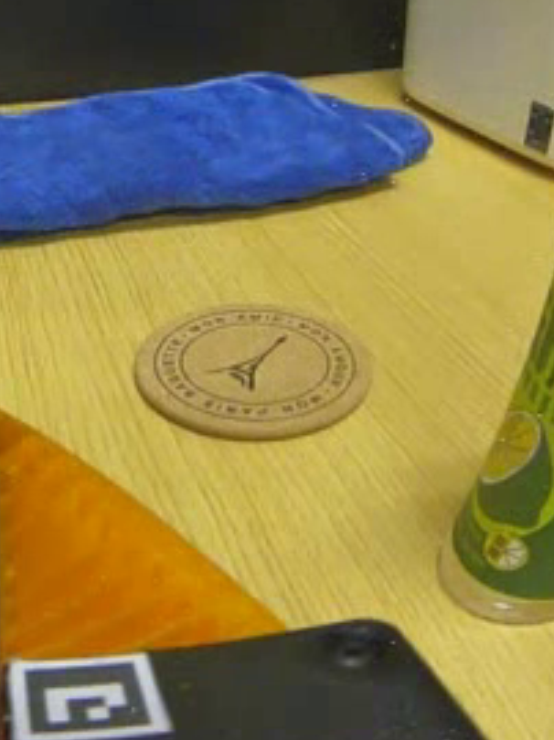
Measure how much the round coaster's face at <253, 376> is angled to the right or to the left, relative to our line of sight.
7 degrees right
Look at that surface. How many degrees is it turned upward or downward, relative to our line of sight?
51 degrees up
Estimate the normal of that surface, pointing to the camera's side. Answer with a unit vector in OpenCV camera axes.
(0.09, -0.78, -0.62)
